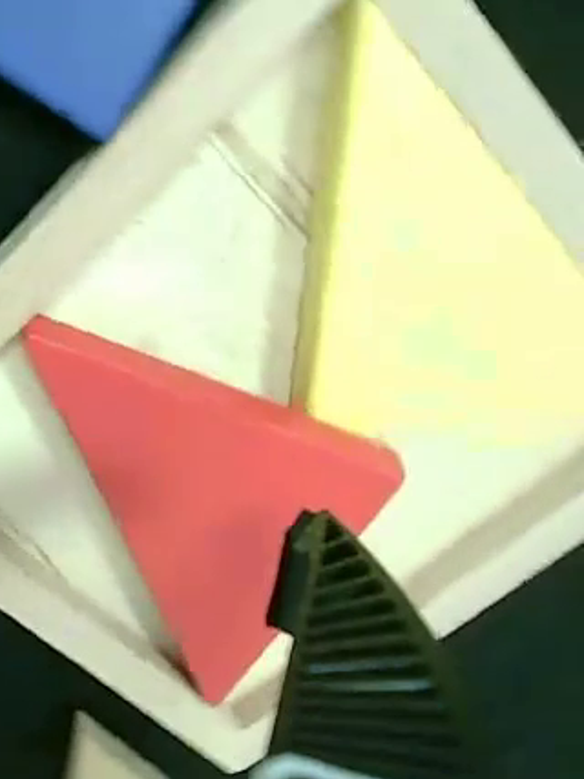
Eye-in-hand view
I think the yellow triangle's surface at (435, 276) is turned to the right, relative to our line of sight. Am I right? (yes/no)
Yes.
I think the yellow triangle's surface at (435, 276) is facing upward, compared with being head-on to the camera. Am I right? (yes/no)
No.
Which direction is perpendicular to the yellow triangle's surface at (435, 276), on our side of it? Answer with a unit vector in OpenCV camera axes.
(0.38, 0.45, -0.81)
